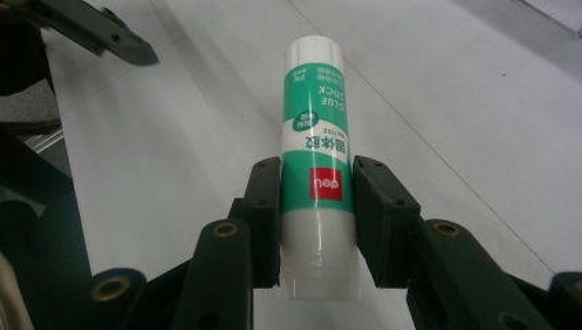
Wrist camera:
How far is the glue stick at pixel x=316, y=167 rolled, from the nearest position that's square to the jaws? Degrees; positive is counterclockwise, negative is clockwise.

1

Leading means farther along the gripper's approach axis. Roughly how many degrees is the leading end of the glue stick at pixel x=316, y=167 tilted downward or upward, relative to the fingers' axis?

up by 53 degrees

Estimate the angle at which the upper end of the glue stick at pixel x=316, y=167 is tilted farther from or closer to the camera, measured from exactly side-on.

farther by 23 degrees

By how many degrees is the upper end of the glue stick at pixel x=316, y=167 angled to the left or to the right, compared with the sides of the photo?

left by 2 degrees

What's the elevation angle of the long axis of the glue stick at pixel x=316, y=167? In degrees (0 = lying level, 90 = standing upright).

4 degrees

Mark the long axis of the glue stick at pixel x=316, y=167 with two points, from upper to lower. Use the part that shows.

x=310, y=36 and x=321, y=299

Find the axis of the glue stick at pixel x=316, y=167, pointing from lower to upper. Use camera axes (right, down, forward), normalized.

[-0.01, -0.94, 0.33]

